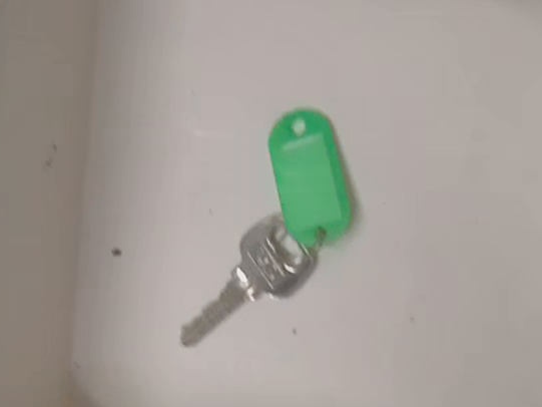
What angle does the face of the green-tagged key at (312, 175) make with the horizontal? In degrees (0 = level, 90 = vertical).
14°.
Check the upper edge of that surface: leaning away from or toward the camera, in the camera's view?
Away.
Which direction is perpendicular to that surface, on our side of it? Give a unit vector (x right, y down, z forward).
(-0.05, -0.15, -0.99)
